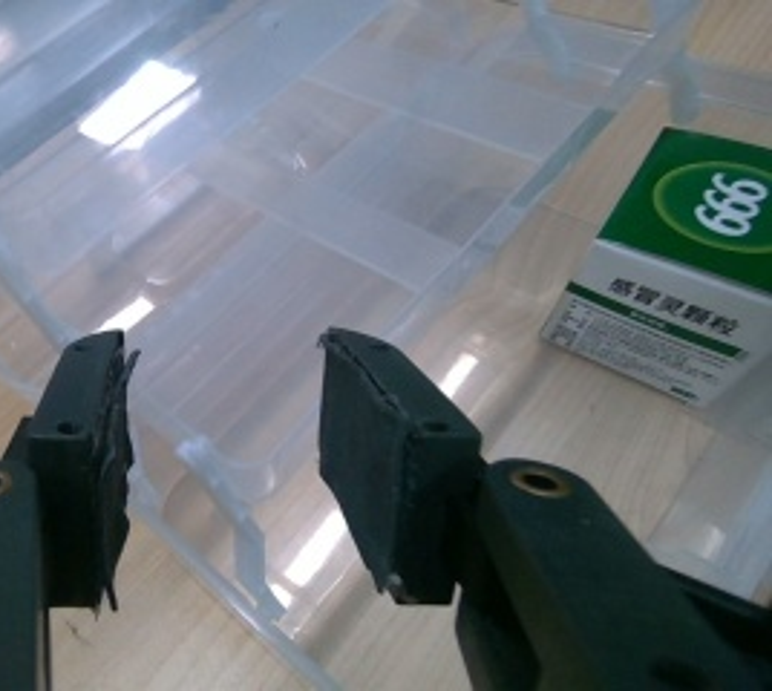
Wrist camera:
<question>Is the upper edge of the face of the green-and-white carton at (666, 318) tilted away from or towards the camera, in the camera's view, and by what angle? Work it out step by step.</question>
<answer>Normal (right, down, forward): (-0.50, 0.68, -0.53)
Result: Towards by 44 deg.</answer>
